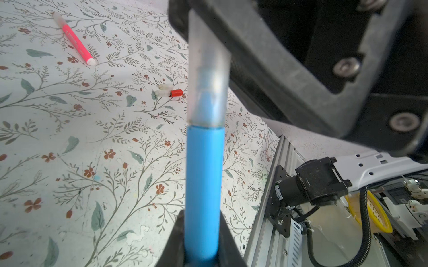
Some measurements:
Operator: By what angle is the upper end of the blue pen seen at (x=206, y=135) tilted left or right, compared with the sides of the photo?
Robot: Right by 1°.
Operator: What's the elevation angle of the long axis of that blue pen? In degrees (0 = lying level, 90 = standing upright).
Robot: 40°.
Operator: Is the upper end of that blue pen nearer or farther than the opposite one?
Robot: Nearer.
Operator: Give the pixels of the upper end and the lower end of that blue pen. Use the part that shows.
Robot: (x=207, y=10) and (x=204, y=266)
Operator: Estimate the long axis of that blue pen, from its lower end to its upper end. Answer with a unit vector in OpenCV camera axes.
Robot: x=0.02, y=-0.98, z=-0.17
